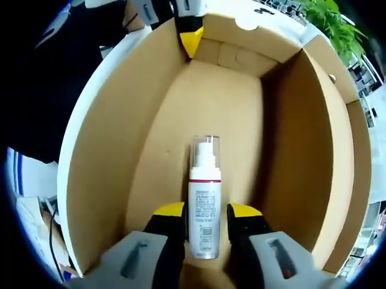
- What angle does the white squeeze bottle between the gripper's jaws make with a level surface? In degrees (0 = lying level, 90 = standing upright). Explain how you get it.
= Ends: upper (205, 135); lower (202, 258)
Axis, lower to upper (right, down, forward): [0.05, -0.95, 0.31]
Up: [-0.01, -0.23, -0.97]
Result: 5°
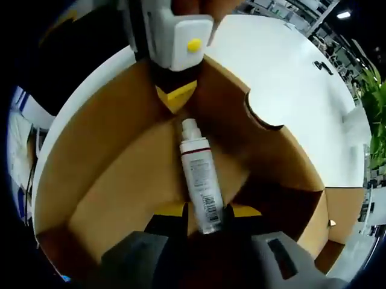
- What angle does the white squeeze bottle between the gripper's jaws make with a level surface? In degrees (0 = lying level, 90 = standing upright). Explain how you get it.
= Ends: lower (214, 232); upper (188, 118)
Axis, upper to lower (right, down, forward): [0.20, 0.93, -0.31]
Up: [0.07, -0.24, -0.97]
Result: 5°
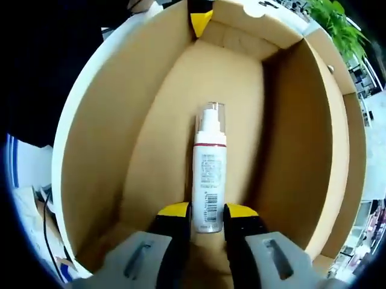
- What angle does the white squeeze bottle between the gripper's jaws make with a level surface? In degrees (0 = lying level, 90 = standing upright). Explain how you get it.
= Ends: lower (205, 233); upper (211, 102)
Axis, upper to lower (right, down, forward): [-0.05, 0.99, -0.12]
Up: [0.05, -0.13, -0.99]
Result: 1°
